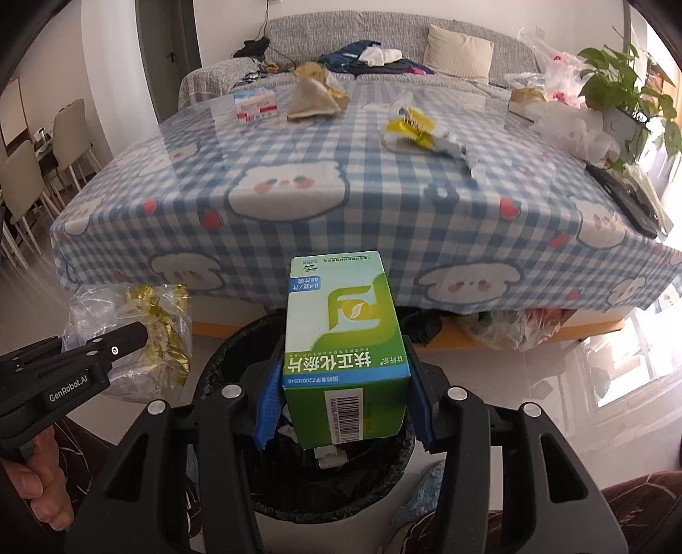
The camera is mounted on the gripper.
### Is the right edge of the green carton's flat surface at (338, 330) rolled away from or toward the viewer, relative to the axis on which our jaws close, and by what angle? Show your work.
Normal (right, down, forward): x=-0.05, y=-0.71, z=-0.70
Line between the fingertips: x=1.00, y=0.00, z=-0.02
Result: Toward by 2 degrees.

